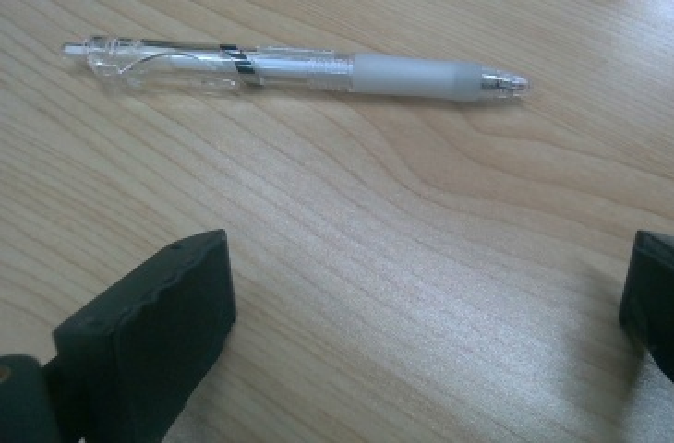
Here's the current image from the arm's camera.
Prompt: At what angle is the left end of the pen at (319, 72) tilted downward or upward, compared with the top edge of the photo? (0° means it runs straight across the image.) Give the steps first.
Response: Ends: left (64, 59); right (529, 84)
Result: upward by 3°

